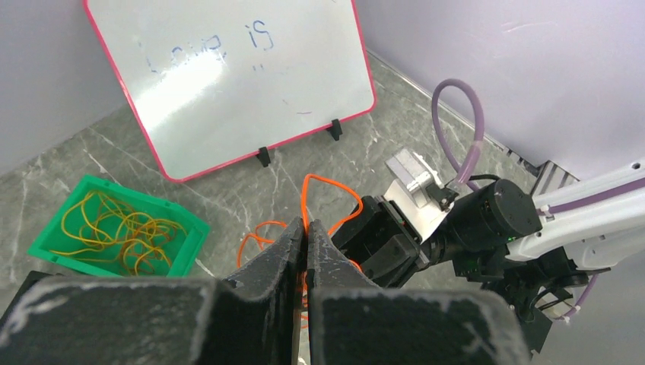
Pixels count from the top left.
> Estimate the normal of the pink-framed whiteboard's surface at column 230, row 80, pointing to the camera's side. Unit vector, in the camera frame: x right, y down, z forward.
x=0.39, y=0.20, z=-0.90
